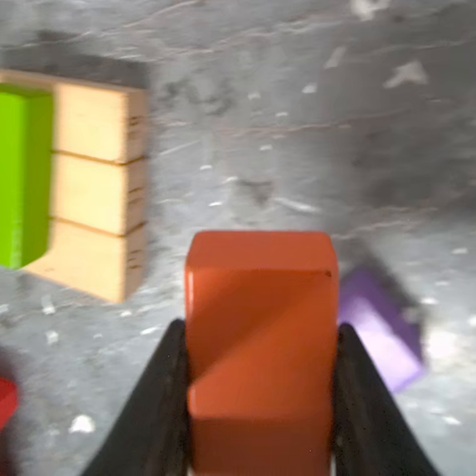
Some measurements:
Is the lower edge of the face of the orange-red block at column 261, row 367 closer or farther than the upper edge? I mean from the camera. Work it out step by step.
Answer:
Normal (right, down, forward): (-0.07, 0.38, -0.92)
Result: Farther
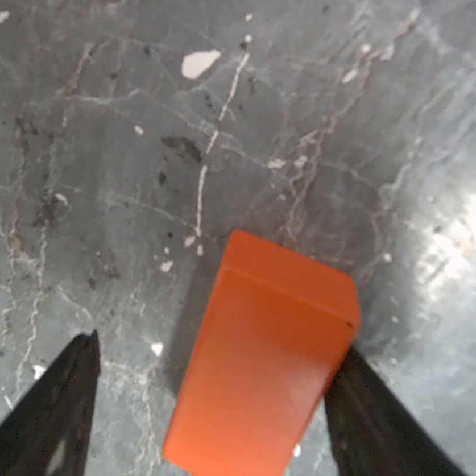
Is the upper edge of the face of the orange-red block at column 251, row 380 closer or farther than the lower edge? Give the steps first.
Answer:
Normal (right, down, forward): (-0.19, 0.48, -0.86)
Result: Closer
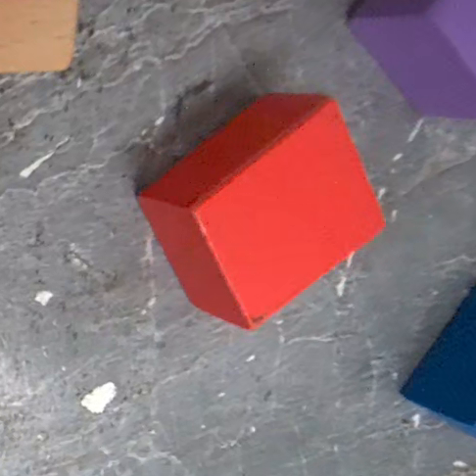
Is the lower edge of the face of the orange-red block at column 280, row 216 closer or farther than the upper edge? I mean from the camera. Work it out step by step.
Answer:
Normal (right, down, forward): (0.68, 0.25, -0.69)
Result: Farther
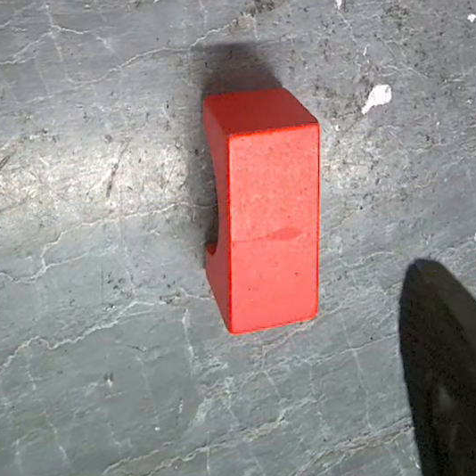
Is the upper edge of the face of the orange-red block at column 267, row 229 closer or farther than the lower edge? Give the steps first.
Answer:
Normal (right, down, forward): (0.30, 0.51, -0.81)
Result: Closer
